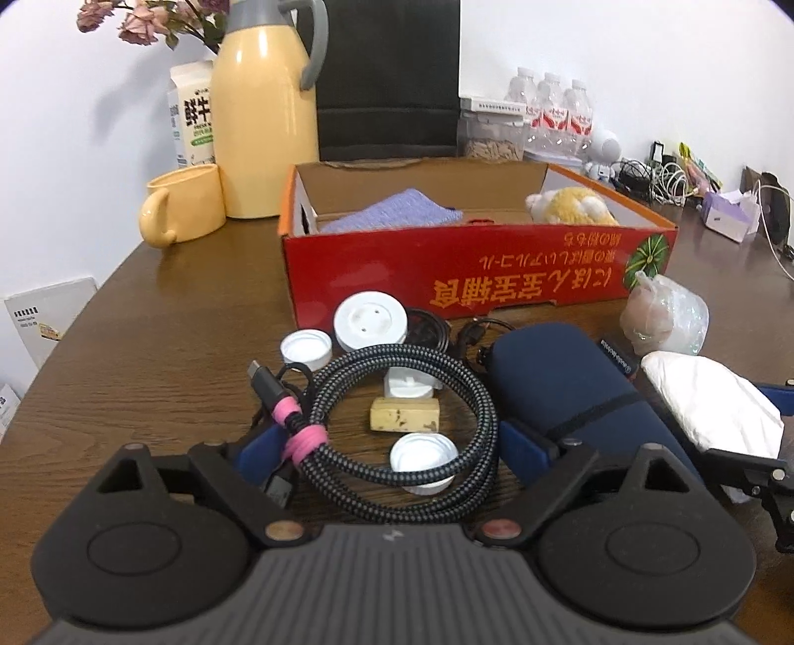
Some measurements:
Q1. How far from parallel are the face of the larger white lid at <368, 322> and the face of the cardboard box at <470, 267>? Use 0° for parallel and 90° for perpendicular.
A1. 71 degrees.

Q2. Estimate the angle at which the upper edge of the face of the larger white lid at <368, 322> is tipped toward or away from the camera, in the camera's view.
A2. Away from the camera by 33 degrees.

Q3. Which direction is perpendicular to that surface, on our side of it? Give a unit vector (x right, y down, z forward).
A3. x=0.01, y=-0.54, z=-0.84

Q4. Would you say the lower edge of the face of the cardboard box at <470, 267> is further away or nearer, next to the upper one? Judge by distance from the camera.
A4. Further away.

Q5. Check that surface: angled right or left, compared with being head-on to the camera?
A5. Right.

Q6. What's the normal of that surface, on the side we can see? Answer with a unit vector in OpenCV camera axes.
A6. x=0.23, y=0.60, z=-0.76

